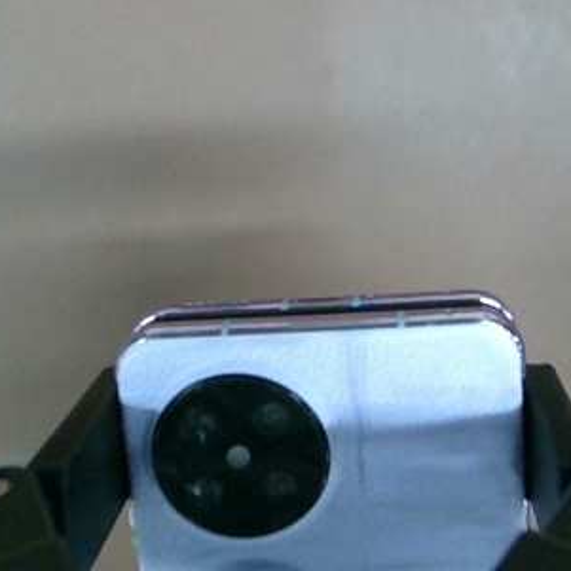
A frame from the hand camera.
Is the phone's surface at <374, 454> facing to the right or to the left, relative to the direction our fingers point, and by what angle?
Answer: to the right by 3°
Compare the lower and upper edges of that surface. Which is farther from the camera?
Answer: the lower edge
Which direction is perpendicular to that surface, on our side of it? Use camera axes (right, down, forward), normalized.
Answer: (-0.07, 0.32, -0.95)
